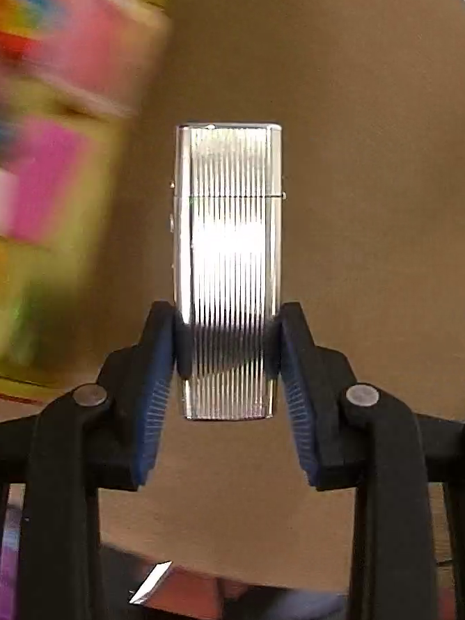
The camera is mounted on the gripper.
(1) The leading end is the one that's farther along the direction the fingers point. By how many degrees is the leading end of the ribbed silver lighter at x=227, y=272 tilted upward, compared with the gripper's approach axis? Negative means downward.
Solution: 75
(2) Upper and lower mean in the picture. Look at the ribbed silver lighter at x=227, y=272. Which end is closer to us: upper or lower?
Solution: The upper end.
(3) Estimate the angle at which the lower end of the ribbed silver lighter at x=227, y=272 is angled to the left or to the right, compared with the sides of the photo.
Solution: 0 deg.
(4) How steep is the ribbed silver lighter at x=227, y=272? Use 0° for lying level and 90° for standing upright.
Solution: 15 deg.
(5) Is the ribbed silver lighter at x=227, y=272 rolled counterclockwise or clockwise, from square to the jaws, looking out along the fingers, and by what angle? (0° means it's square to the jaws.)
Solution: Counterclockwise by 1 deg.
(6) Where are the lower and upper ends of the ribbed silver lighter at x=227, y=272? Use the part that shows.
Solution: x=227, y=420 and x=226, y=123
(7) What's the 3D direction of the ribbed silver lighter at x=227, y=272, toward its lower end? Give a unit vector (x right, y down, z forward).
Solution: [0.00, 0.96, 0.27]
